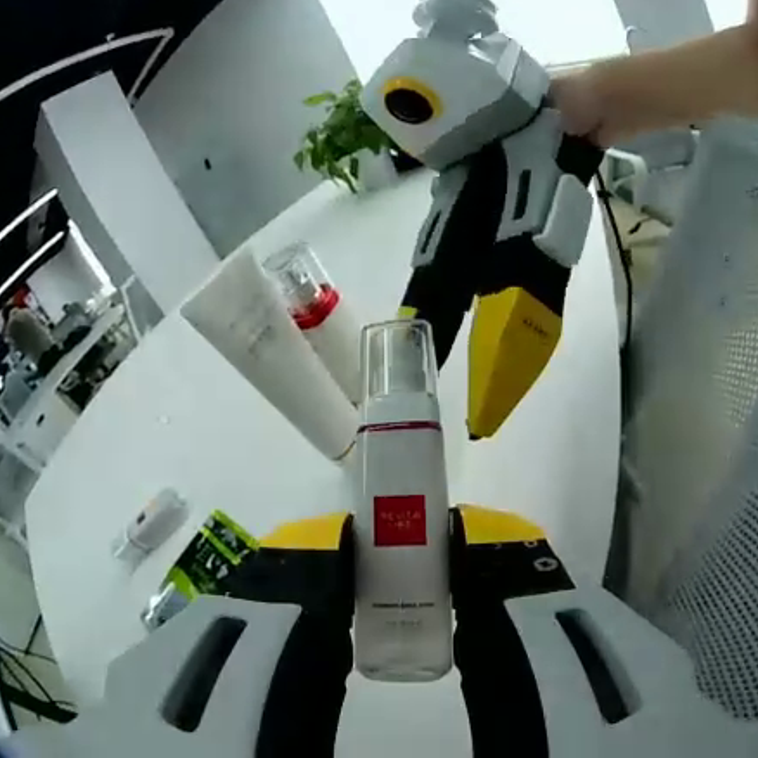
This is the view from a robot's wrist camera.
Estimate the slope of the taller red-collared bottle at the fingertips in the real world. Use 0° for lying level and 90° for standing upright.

19°

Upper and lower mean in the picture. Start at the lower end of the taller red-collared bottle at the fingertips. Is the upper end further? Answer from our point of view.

yes

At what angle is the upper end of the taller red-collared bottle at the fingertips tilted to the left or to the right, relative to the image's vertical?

2° left

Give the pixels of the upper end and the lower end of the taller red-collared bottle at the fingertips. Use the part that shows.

<397, 320> and <408, 681>

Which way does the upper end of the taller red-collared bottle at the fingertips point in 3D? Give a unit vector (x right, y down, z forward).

[0.00, -0.89, 0.45]

